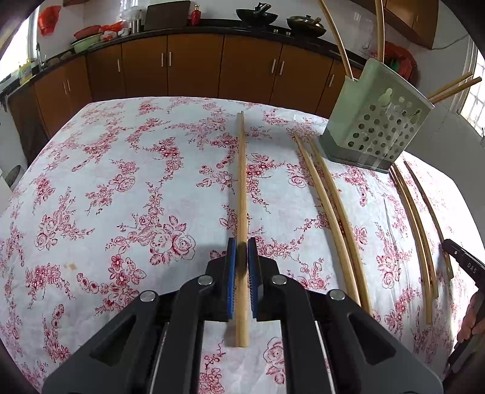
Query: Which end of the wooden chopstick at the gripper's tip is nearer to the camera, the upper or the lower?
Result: the lower end
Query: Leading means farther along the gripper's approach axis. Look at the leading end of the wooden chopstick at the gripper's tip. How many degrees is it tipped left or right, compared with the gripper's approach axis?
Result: 0 degrees
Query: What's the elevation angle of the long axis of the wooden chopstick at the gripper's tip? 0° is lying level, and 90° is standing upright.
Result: 0 degrees
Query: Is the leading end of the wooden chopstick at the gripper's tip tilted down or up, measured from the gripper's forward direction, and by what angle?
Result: 37 degrees up
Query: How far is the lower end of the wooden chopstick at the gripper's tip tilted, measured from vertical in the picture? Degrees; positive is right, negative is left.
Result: 0
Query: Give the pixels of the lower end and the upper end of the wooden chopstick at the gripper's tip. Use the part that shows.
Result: (x=241, y=347) and (x=242, y=111)
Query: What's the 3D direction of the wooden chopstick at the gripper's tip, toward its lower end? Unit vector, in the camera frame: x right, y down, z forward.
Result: [0.00, 0.79, -0.62]
